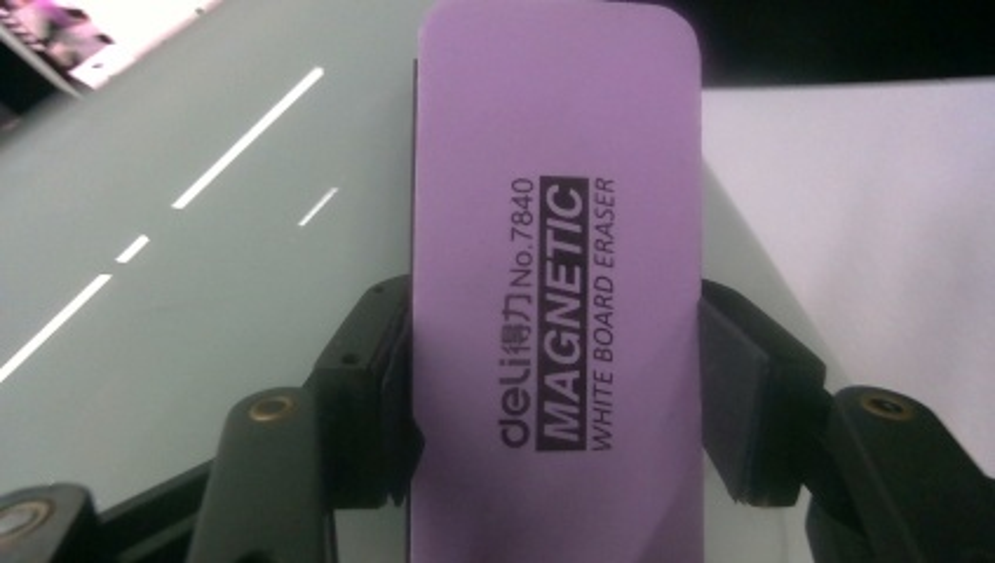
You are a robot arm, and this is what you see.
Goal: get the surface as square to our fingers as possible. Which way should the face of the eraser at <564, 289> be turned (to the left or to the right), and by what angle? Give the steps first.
Normal (right, down, forward): (0.05, 0.00, -1.00)
Fingers: (0.00, -0.30, 0.95)
Result: Turn it 3 degrees left.
